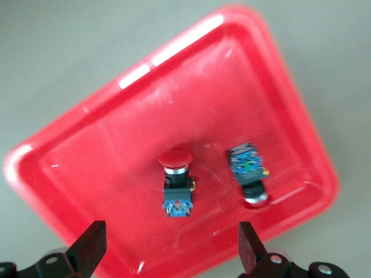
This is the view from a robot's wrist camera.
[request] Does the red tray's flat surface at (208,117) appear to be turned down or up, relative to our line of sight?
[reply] Down
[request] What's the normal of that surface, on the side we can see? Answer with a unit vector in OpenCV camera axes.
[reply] [0.00, 0.26, -0.97]
